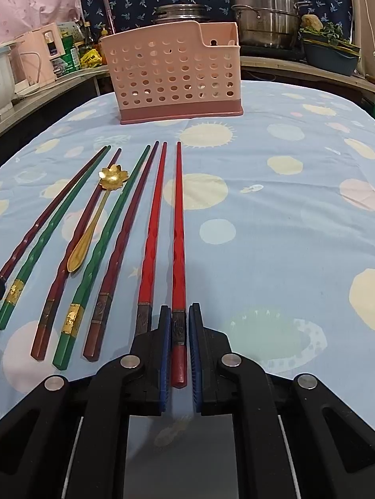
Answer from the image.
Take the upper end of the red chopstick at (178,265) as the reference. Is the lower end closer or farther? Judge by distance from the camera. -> Closer.
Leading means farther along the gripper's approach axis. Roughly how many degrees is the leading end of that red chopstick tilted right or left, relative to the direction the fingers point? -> 0 degrees.
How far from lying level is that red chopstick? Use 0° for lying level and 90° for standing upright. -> 1 degree.
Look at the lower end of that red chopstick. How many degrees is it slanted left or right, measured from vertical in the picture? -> 0 degrees.
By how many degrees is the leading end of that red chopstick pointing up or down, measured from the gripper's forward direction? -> Up by 36 degrees.
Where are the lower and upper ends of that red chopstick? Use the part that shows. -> (179,387) and (179,142)
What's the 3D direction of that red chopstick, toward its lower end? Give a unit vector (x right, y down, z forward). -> [0.02, 0.76, -0.65]
